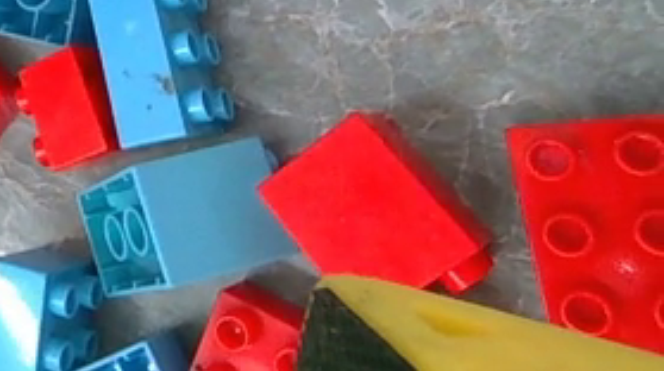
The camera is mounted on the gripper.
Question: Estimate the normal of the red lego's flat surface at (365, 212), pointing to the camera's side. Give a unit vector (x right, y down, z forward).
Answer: x=-0.22, y=0.03, z=-0.98

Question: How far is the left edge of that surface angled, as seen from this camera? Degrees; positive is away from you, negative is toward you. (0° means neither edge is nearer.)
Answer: 11

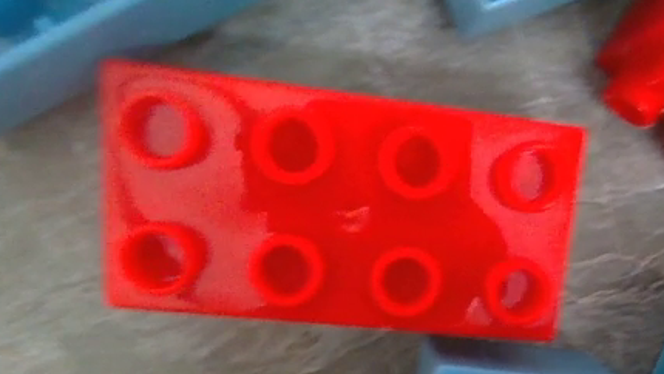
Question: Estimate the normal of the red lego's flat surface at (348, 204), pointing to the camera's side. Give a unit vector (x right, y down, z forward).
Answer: x=-0.02, y=0.00, z=-1.00

